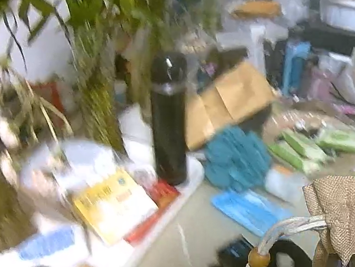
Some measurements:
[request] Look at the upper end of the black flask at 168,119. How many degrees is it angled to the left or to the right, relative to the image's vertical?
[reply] Left by 2 degrees.
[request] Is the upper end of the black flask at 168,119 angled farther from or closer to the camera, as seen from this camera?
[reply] Closer.
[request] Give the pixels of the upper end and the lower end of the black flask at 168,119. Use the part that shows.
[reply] 168,52 and 173,185
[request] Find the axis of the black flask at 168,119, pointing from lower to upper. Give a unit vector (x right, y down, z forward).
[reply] [-0.05, -0.87, -0.48]
